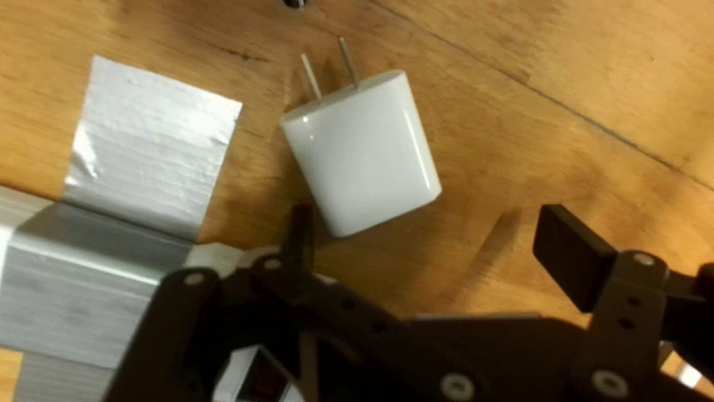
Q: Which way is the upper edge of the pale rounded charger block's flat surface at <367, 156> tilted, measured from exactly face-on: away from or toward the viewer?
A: Toward.
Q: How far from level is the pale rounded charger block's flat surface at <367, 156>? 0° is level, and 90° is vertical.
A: 4 deg.
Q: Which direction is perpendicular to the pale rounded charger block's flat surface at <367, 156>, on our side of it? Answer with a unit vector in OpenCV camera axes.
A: [0.08, 0.34, -0.94]
